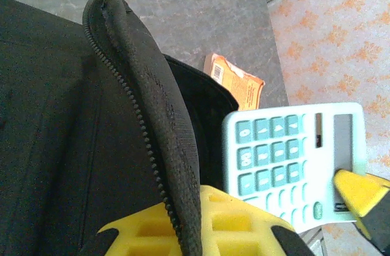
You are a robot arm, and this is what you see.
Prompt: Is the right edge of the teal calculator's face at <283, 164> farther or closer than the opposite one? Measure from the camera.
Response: farther

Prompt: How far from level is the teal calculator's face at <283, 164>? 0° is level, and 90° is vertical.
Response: 20°

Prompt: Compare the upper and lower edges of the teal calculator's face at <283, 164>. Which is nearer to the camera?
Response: upper

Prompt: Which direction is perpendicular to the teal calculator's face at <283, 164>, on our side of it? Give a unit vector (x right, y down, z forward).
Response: (0.40, 0.12, -0.91)

